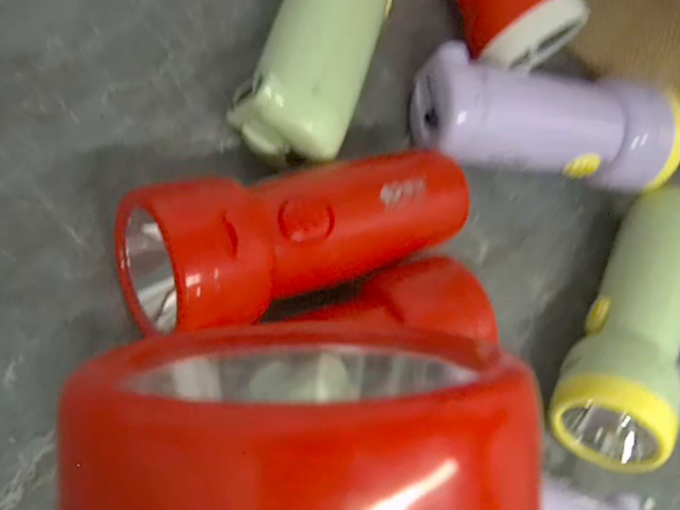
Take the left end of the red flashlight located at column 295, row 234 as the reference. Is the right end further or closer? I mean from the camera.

further

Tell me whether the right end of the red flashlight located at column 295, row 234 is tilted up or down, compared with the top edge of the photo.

up

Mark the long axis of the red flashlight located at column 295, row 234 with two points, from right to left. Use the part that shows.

column 468, row 187 and column 121, row 281

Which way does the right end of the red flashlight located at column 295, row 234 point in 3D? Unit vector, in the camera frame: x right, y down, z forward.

x=0.77, y=-0.22, z=0.60

